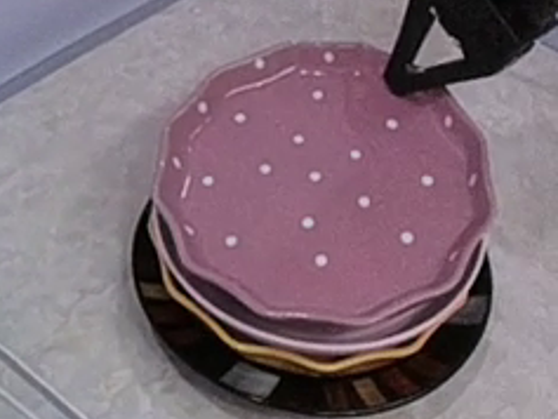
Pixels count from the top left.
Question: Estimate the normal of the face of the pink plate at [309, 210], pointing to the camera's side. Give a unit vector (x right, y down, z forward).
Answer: (0.03, -0.67, -0.74)

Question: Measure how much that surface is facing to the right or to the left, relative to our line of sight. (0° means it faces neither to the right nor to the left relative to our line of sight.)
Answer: Right by 4 degrees.

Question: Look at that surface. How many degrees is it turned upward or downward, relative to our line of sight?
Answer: Up by 42 degrees.

